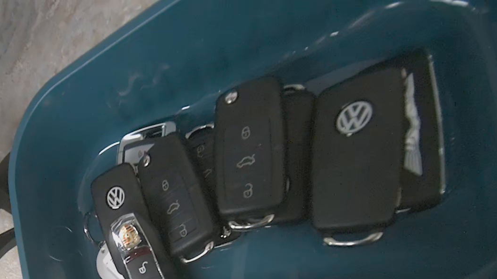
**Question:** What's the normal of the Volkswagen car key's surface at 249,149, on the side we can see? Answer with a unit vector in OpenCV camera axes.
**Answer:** [-0.21, -0.32, -0.92]

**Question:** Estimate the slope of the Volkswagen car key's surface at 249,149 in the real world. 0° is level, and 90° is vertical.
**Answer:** 5°.

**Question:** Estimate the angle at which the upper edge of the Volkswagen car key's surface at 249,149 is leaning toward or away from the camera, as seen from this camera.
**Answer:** 18° away.

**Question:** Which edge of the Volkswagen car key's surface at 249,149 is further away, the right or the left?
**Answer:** Left.

